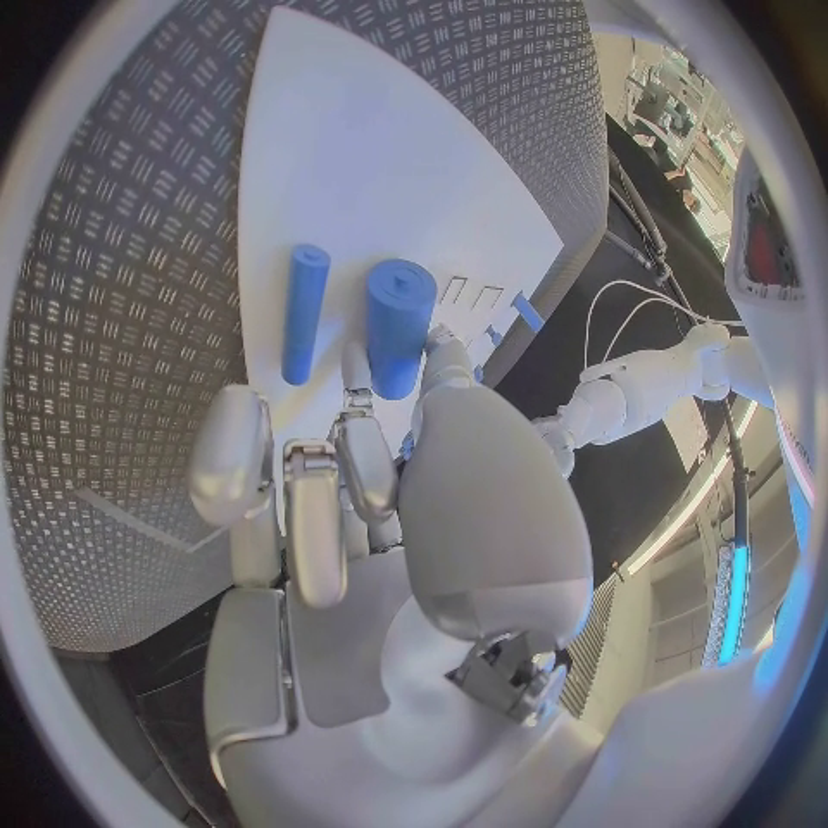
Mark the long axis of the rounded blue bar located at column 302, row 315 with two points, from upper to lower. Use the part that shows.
column 312, row 245 and column 295, row 385
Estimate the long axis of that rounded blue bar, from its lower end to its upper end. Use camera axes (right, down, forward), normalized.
x=0.42, y=-0.60, z=-0.68
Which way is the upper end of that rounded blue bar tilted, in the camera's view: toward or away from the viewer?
Toward the viewer.
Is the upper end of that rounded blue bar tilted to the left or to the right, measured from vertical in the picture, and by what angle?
To the right by 7 degrees.
